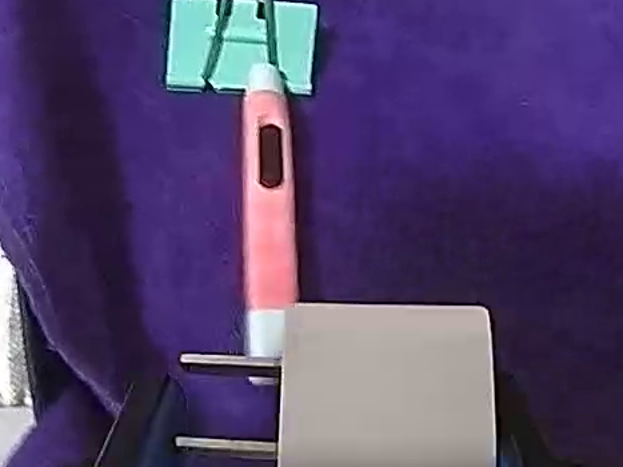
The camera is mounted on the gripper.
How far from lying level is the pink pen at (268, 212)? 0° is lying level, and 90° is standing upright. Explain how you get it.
Ends: upper (267, 64); lower (270, 360)
Axis, lower to upper (right, down, forward): [-0.04, -0.87, 0.49]
Up: [0.13, -0.50, -0.86]
Result: 1 degree.
